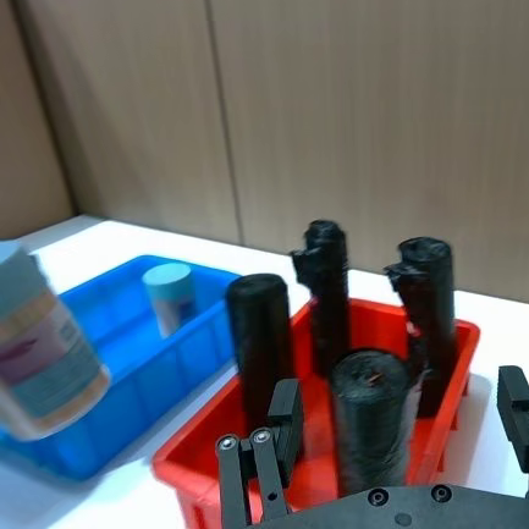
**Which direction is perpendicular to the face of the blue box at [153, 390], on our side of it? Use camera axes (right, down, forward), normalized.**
x=0.82, y=0.25, z=-0.52

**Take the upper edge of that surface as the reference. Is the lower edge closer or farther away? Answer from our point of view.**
farther away

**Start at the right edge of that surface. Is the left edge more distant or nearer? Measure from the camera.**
nearer

